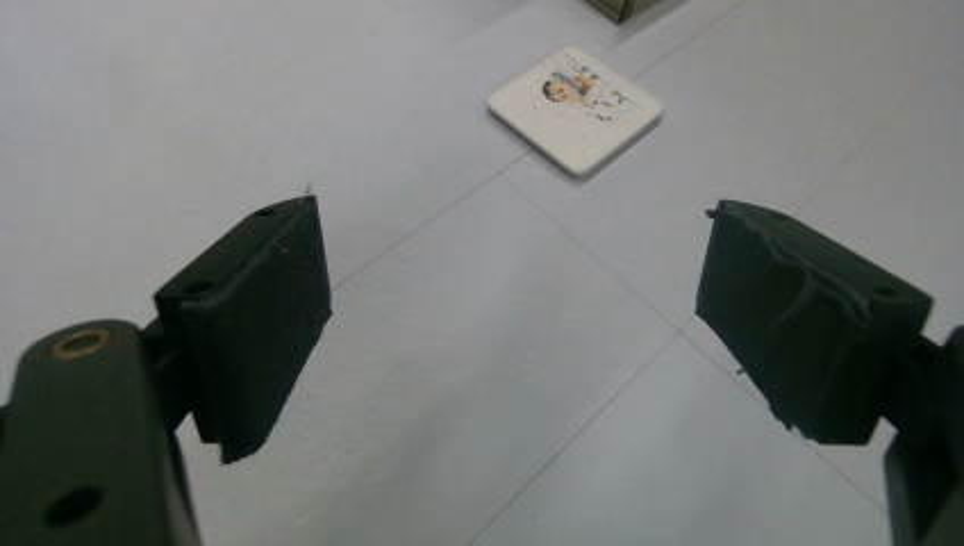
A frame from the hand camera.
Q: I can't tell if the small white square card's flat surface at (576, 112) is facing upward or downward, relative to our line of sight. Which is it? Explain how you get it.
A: Normal (right, down, forward): (-0.02, -0.48, -0.87)
Result: Upward
